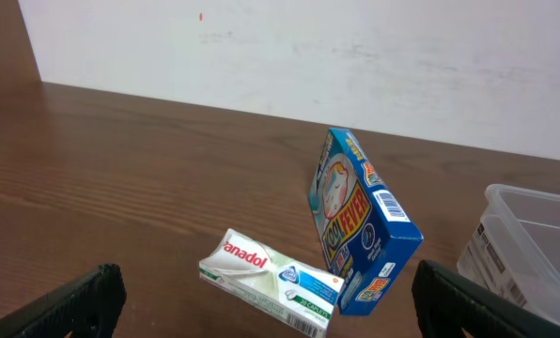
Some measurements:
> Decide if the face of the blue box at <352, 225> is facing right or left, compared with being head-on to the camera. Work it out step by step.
Normal (right, down, forward): x=-0.97, y=-0.08, z=-0.22
Result: left
